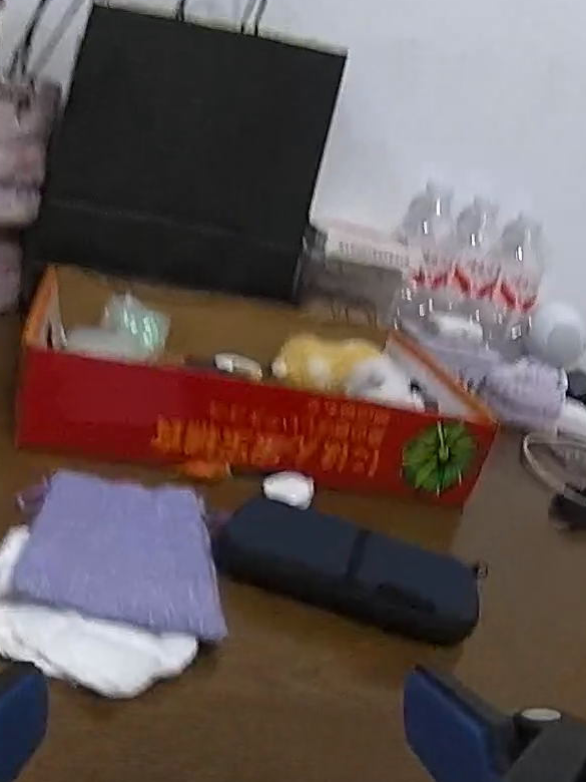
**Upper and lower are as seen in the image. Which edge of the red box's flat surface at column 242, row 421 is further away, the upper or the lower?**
Lower

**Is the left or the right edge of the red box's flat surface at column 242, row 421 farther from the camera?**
Right

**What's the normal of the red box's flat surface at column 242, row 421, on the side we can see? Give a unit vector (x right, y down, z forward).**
(0.21, 0.38, -0.90)

